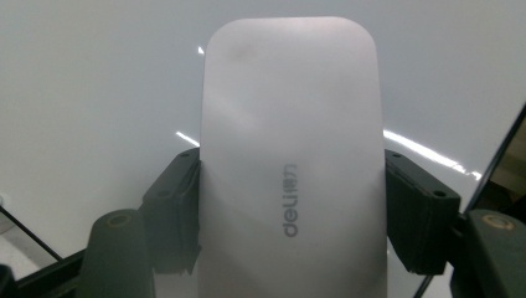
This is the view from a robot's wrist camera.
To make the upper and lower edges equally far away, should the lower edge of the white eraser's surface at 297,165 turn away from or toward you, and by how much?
Turn it away from me by 5 deg.
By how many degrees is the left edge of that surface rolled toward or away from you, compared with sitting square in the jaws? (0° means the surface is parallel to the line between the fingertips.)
Away from me by 2 deg.
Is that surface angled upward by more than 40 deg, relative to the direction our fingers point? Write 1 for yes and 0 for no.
0
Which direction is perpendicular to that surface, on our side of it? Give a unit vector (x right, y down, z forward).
(-0.03, -0.15, -0.99)
